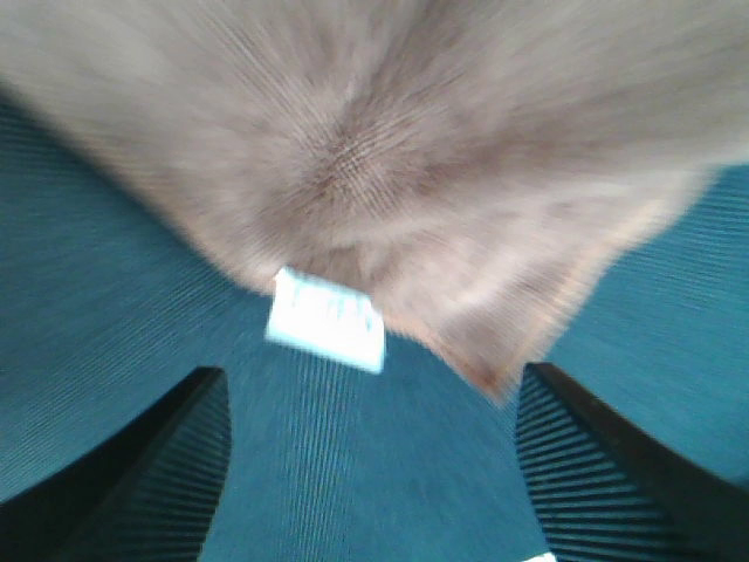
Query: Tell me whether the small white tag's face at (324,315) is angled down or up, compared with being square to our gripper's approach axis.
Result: Down
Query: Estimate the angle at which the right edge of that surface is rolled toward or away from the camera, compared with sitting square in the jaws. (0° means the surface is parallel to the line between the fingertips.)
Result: 4 degrees away
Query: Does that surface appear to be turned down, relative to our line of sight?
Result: Yes
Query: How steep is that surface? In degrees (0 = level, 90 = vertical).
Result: 2 degrees
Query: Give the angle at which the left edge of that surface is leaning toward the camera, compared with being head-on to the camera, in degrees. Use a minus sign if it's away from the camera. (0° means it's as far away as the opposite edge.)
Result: 1
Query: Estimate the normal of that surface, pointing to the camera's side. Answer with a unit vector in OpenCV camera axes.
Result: (0.08, 0.59, -0.81)
